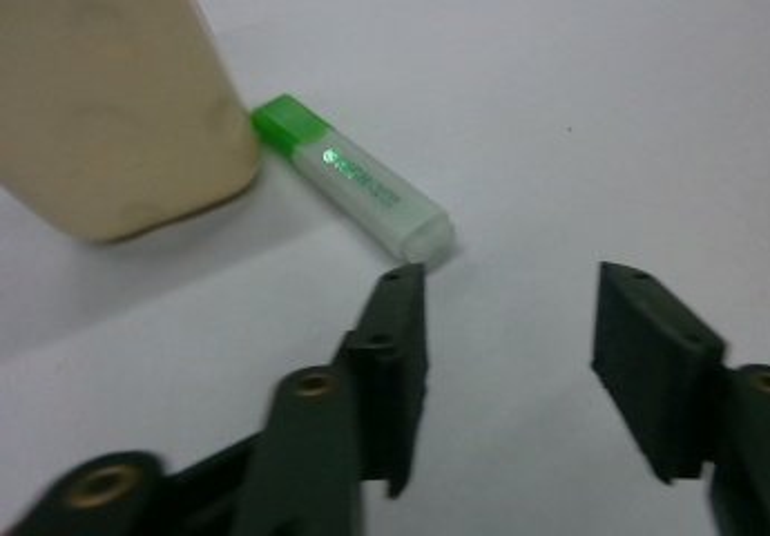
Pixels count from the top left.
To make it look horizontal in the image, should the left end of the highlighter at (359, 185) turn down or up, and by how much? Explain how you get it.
Ends: left (260, 103); right (447, 257)
Result: turn it 39 degrees down

